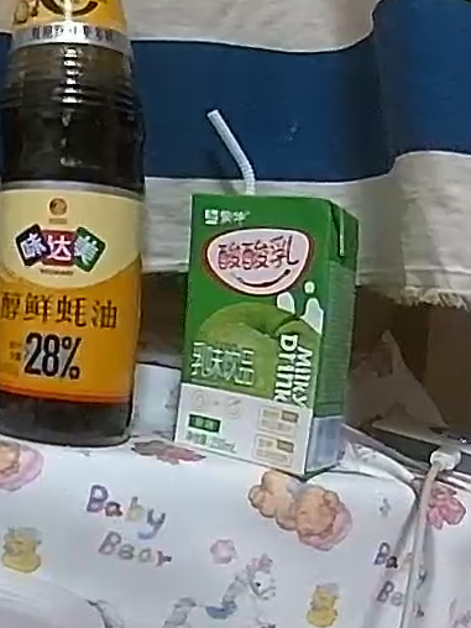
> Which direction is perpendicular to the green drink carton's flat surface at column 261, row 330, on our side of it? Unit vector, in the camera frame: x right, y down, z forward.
(-0.43, -0.08, -0.90)
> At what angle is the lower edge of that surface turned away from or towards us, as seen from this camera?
towards us by 4 degrees
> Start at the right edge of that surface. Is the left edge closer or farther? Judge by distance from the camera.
farther
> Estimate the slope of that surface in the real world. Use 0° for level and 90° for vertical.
90 degrees
